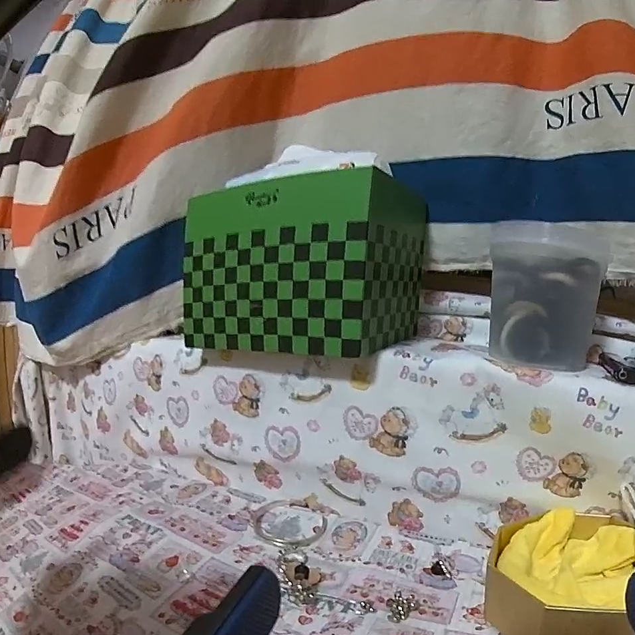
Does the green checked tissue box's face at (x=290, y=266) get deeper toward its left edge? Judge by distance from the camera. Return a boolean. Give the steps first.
Normal (right, down, forward): [-0.50, 0.09, -0.86]
Result: True
